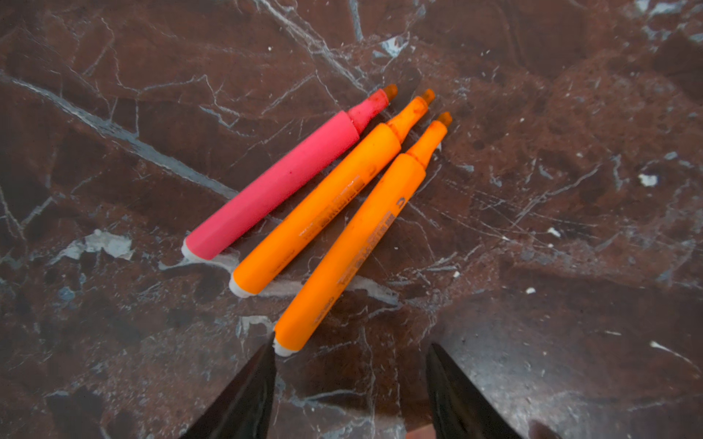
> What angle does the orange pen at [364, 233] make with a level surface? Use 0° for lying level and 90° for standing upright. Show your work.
Ends: lower [277, 353]; upper [450, 114]
Axis, upper to lower (right, down, forward): x=-0.61, y=0.79, z=0.00
Up: x=-0.14, y=-0.08, z=-0.99
Result: 1°
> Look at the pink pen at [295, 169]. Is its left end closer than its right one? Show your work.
Ends: left [187, 259]; right [395, 86]
Axis, right to left (right, down, forward): x=-0.80, y=0.60, z=0.07
Result: No
